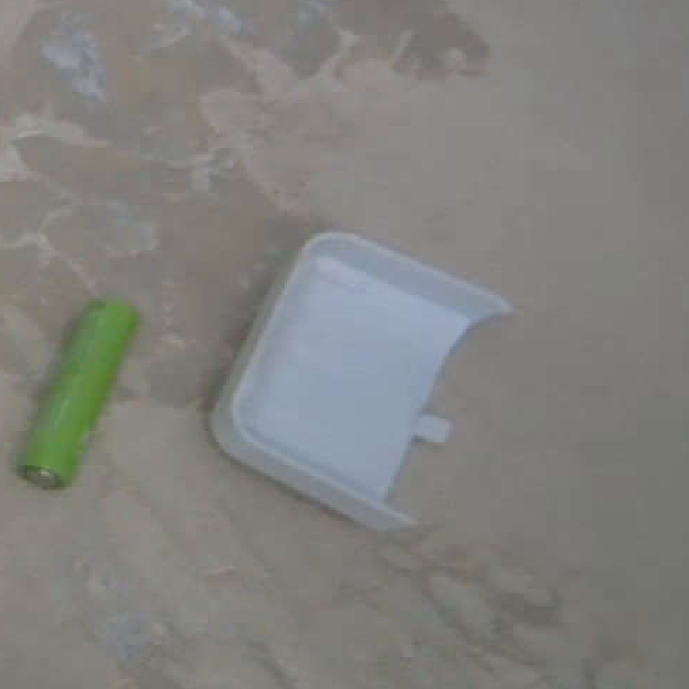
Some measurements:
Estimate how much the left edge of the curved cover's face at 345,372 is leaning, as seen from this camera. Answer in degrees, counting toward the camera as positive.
42

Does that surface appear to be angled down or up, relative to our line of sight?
Up.

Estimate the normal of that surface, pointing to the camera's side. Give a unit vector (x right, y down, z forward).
x=0.64, y=-0.30, z=-0.71

